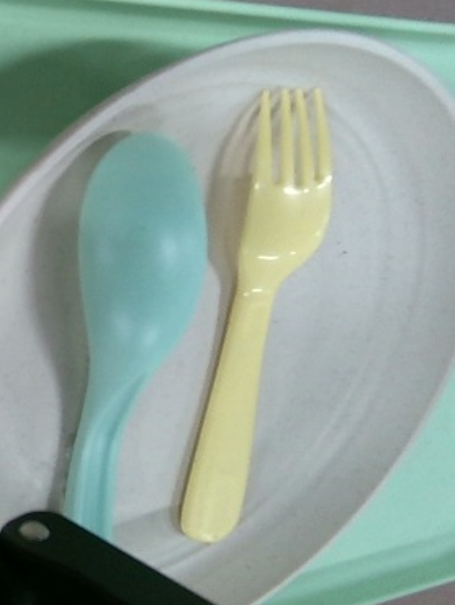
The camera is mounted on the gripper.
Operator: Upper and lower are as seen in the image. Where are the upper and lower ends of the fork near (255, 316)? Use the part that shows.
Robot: (310, 90) and (198, 540)
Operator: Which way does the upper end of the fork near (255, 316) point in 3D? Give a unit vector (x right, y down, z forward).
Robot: x=0.19, y=-0.88, z=-0.44
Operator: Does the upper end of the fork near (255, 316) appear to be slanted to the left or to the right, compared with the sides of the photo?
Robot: Right
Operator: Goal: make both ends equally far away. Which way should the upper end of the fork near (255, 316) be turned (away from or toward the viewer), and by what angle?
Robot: Turn it 30° away from the viewer
